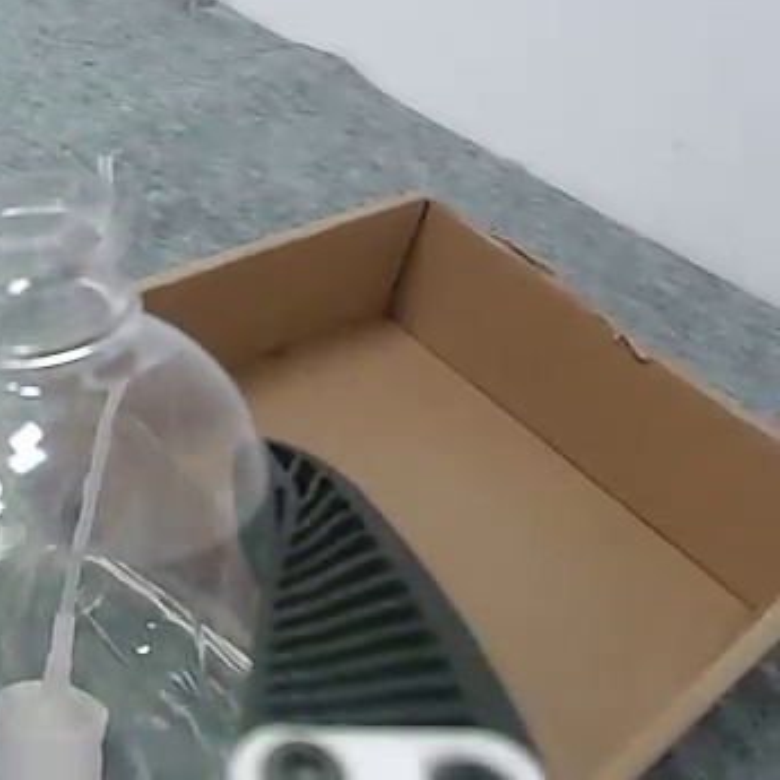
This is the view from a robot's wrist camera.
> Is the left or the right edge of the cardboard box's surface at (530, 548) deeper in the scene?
Right.
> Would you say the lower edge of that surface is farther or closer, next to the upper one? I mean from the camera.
Closer.
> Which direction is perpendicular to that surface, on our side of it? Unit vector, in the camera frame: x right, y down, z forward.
(0.34, -0.69, -0.64)
